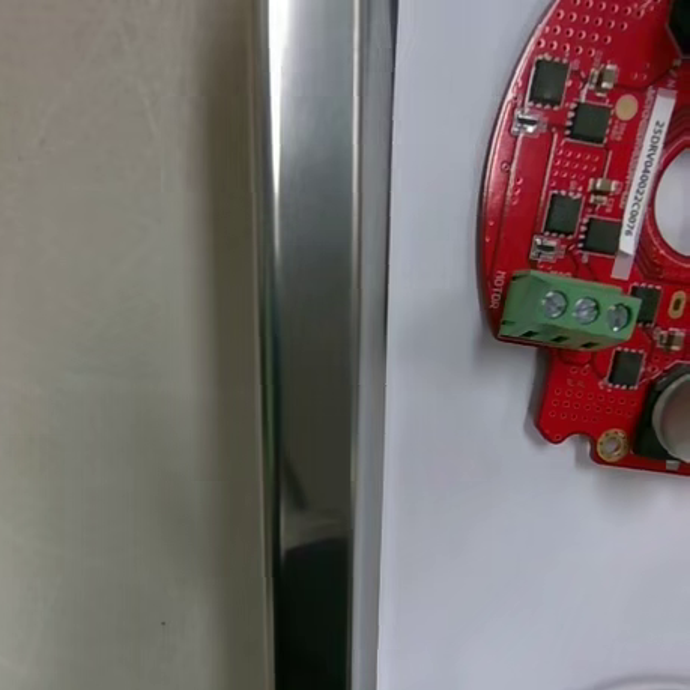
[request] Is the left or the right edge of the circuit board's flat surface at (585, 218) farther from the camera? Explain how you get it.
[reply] Normal (right, down, forward): (0.15, 0.06, -0.99)
Result: the right edge
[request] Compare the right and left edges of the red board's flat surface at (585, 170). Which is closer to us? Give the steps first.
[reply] Normal (right, down, forward): (0.15, 0.06, -0.99)
Result: the left edge
